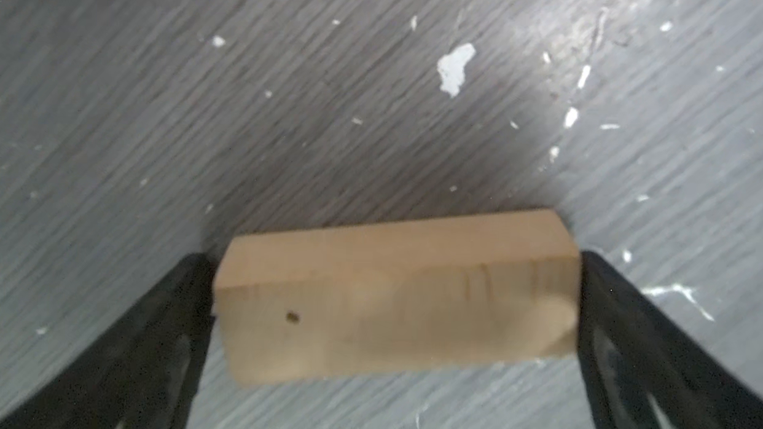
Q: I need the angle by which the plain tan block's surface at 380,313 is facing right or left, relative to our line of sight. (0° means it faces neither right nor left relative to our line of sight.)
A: 1° right
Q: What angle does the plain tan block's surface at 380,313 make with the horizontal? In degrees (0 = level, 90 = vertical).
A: 3°
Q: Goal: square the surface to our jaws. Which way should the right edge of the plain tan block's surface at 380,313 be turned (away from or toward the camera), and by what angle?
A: 0°
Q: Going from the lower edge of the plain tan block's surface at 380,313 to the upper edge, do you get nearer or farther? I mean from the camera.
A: nearer
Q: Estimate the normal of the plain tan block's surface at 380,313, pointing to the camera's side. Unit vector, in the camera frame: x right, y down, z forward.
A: [0.01, 0.53, -0.85]
